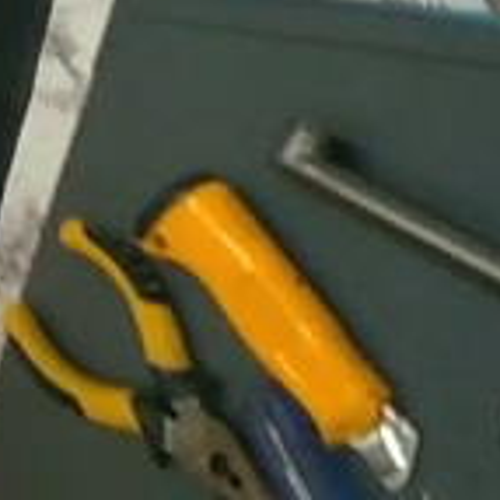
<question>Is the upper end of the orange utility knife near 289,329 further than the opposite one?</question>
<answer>yes</answer>
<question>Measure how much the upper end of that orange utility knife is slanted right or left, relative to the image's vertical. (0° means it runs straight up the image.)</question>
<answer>39° left</answer>
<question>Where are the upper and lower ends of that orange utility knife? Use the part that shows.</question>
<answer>173,186 and 411,479</answer>
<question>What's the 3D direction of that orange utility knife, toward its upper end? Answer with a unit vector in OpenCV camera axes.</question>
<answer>x=-0.61, y=-0.70, z=0.38</answer>
